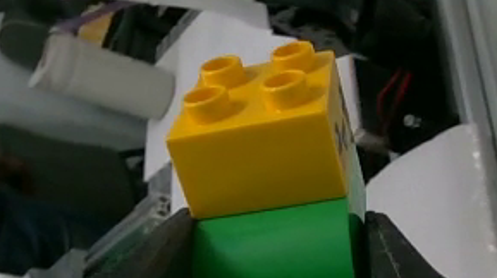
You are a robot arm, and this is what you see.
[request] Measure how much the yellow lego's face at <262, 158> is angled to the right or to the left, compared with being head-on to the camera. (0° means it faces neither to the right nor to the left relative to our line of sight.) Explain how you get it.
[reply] Normal (right, down, forward): x=-0.18, y=0.35, z=-0.92
Result: 10 degrees to the left.
